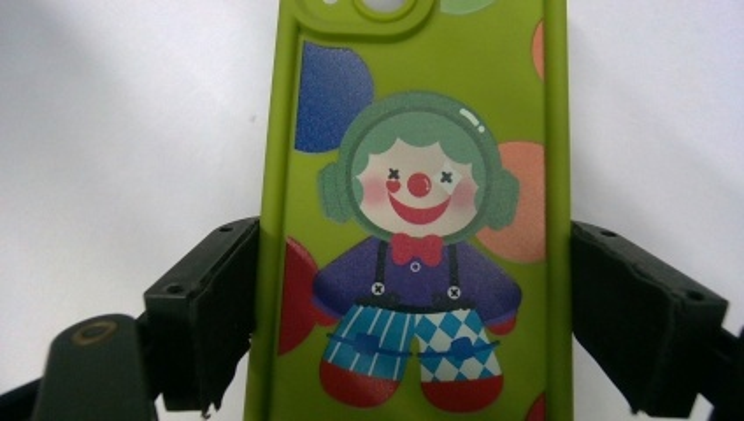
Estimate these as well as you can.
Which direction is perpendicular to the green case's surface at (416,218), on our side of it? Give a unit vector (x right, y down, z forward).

x=-0.01, y=-0.15, z=-0.99

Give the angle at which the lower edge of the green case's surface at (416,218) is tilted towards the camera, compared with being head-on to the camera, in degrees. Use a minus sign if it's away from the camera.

8

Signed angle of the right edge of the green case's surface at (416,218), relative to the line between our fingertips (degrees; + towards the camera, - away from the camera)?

1

